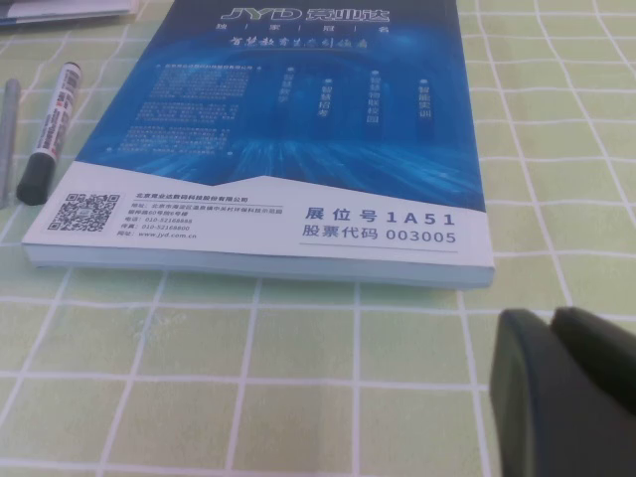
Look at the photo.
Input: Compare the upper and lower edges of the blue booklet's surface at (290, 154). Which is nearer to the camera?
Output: Lower
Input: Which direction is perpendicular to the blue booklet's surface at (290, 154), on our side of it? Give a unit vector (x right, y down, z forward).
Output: x=-0.03, y=-0.71, z=-0.70
